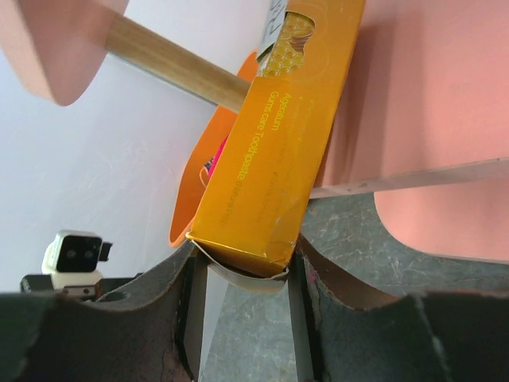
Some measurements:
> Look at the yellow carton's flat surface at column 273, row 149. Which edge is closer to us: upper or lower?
lower
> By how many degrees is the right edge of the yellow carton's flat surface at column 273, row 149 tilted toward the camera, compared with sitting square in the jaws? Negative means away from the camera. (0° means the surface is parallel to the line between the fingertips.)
1
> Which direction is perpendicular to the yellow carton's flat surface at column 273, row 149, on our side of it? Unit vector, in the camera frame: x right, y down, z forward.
x=-0.02, y=-0.41, z=-0.91
